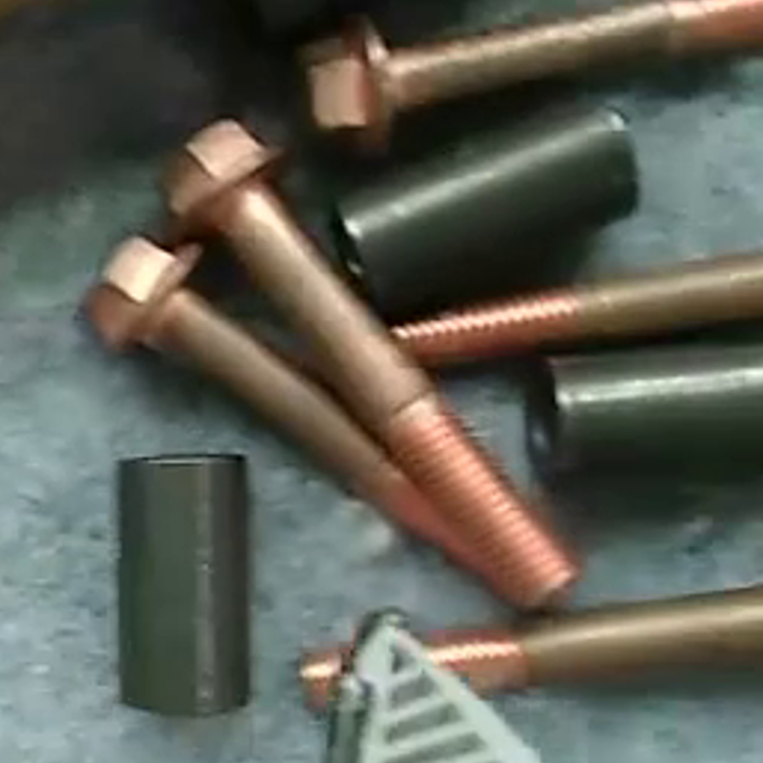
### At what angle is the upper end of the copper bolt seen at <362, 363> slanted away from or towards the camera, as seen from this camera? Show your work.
Ends: upper <185, 145>; lower <553, 598>
Axis, lower to upper (right, down, forward): x=-0.61, y=-0.80, z=0.00
Result: Away by 1°

